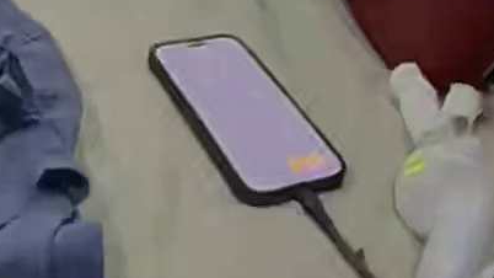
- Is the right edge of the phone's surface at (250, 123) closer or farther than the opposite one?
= Farther
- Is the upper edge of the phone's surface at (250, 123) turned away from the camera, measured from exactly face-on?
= Yes
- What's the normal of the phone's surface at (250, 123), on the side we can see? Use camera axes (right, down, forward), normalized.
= x=0.23, y=-0.78, z=-0.58
